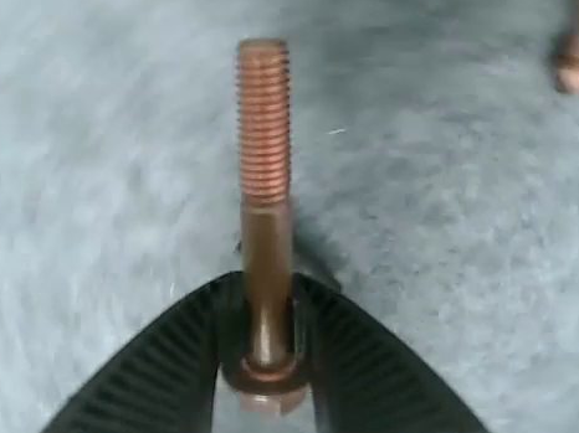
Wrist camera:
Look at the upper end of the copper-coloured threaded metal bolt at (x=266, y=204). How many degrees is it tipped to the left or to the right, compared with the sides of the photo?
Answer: 1 deg left
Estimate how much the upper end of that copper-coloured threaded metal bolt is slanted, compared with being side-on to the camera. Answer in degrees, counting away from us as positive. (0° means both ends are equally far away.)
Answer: -14
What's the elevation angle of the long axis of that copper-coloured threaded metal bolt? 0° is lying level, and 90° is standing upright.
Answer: 11 deg
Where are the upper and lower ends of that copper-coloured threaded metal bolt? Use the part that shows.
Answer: (x=264, y=40) and (x=268, y=371)
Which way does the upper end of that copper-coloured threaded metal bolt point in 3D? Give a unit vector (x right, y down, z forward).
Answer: [-0.01, -0.97, -0.25]
